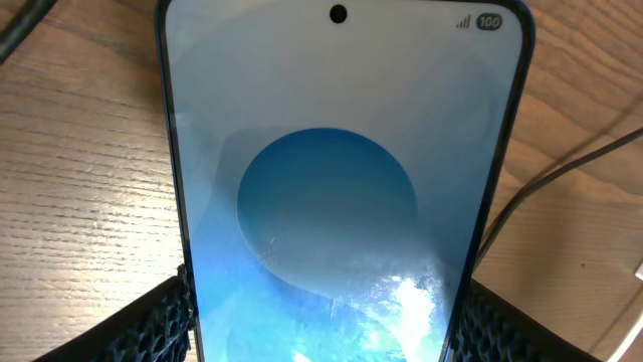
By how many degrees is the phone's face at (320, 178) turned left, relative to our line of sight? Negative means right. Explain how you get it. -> Normal (right, down, forward): (-0.07, 0.33, -0.94)
Result: 4
